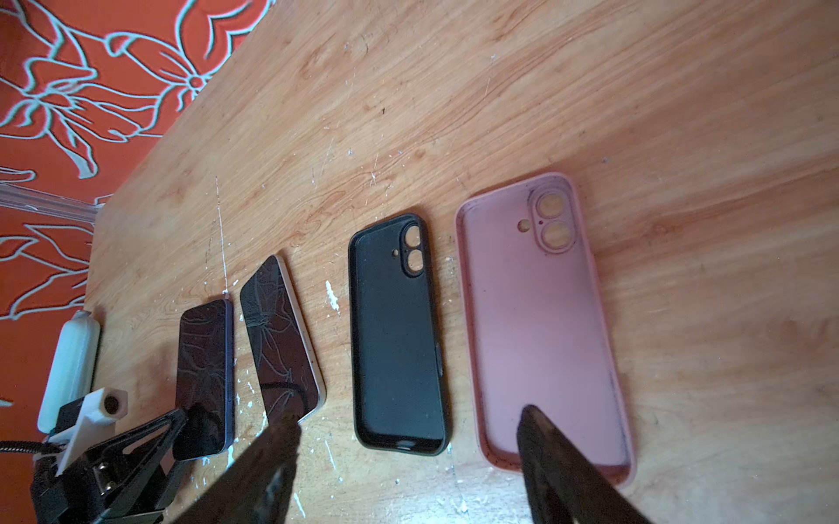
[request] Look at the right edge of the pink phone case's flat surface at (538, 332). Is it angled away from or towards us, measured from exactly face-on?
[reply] towards
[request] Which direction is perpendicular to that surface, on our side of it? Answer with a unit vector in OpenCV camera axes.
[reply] x=-0.49, y=-0.16, z=-0.86
